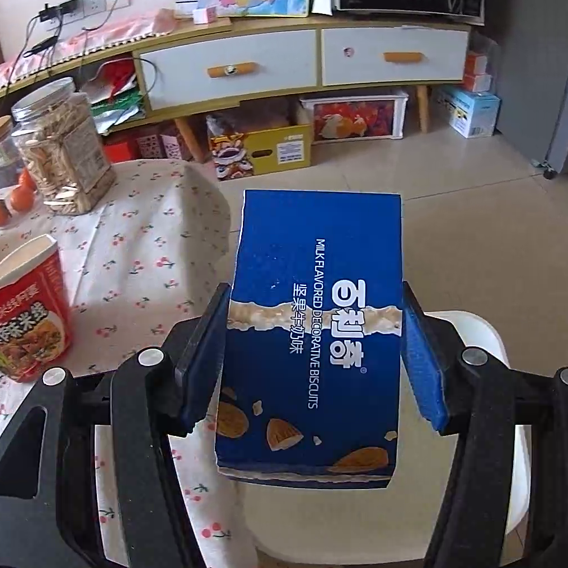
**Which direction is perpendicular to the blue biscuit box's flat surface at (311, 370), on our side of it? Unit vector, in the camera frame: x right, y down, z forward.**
(-0.10, -0.31, -0.95)

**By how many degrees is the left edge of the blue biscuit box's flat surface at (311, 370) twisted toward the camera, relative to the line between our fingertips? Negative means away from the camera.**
-1

